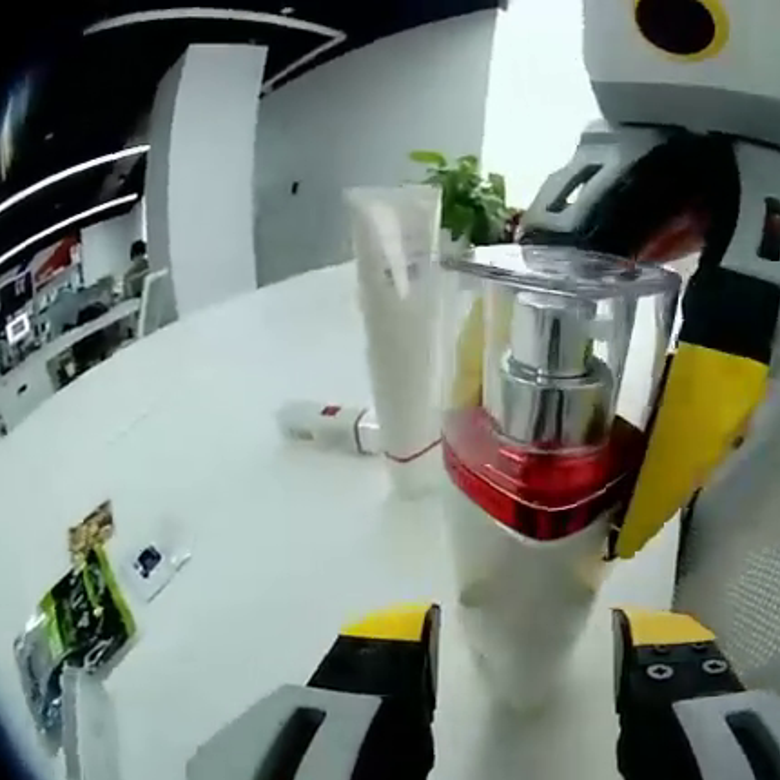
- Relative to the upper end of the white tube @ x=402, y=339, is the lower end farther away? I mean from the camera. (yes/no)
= Yes.
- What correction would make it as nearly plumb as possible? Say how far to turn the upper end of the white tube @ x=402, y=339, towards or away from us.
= Turn it 2 degrees towards us.
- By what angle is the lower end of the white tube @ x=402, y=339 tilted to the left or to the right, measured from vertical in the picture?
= 4 degrees right.
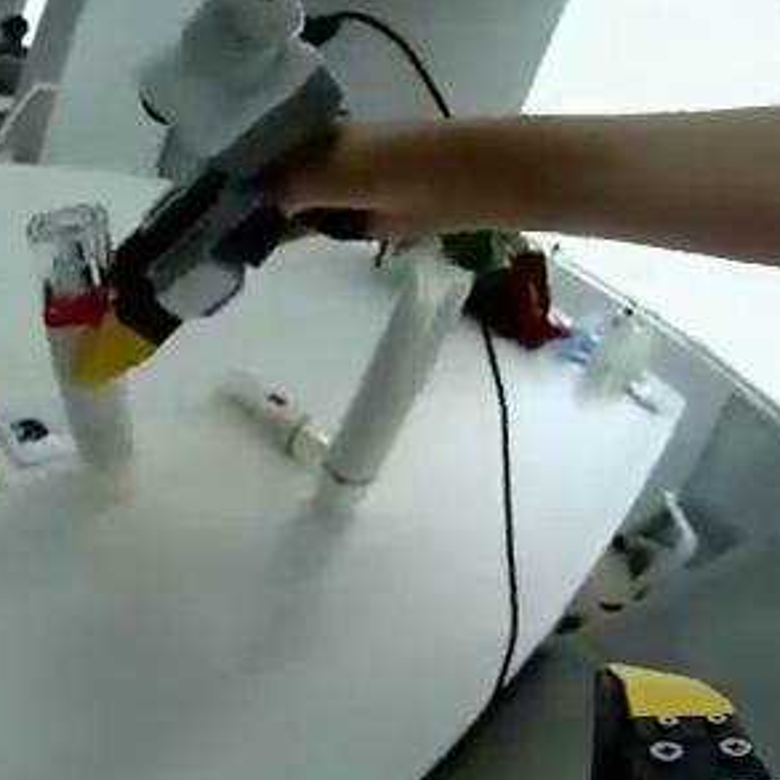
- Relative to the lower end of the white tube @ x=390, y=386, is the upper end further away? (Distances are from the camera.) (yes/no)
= No.
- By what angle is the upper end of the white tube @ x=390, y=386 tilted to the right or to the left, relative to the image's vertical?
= 26 degrees right.
